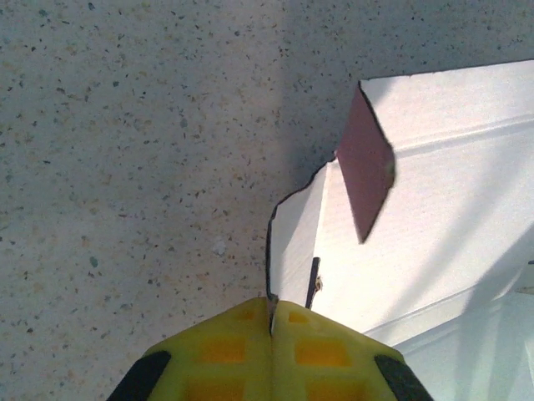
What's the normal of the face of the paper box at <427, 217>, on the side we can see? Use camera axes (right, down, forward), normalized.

(0.30, 0.38, -0.87)

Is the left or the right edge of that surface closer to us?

Left

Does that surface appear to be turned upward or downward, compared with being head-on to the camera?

Down

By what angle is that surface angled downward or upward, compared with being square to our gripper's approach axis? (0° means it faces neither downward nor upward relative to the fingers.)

Up by 3 deg

